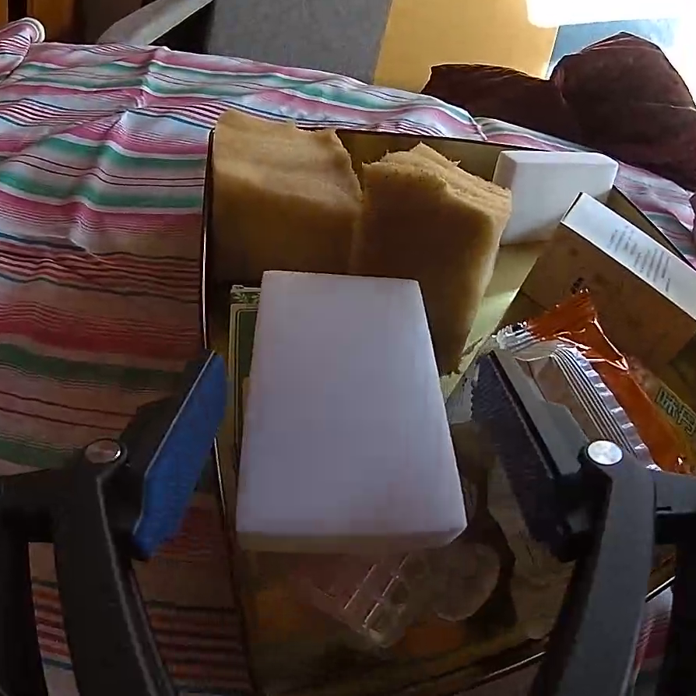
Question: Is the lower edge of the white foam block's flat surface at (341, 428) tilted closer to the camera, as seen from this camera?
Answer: Yes

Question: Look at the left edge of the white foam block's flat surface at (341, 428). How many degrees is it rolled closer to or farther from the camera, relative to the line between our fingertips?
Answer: 4 degrees closer to the camera

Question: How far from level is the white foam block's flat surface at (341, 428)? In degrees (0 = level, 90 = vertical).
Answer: 10 degrees

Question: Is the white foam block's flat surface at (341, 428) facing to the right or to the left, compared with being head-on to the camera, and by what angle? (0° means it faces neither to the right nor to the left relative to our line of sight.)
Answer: 5 degrees to the right

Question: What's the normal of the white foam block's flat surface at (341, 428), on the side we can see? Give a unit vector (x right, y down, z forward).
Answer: x=0.08, y=-0.70, z=-0.71

